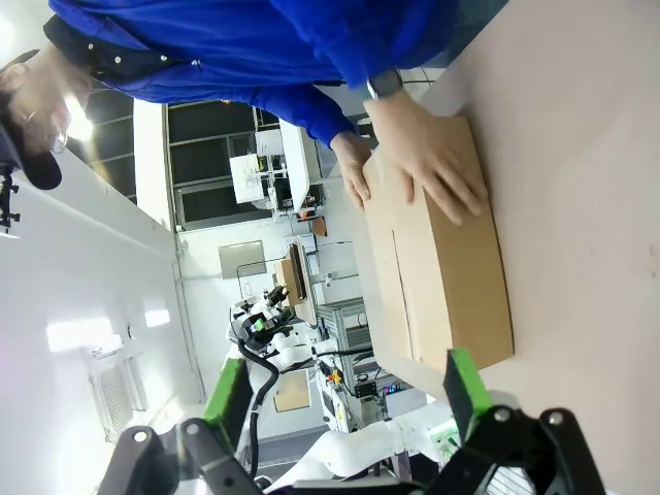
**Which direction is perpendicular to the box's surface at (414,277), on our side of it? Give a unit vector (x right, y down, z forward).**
[-0.96, 0.17, -0.21]

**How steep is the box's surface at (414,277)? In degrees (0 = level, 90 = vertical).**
0 degrees

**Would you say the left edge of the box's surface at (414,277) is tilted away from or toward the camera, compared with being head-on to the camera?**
away

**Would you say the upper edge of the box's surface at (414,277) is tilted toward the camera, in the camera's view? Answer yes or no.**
yes

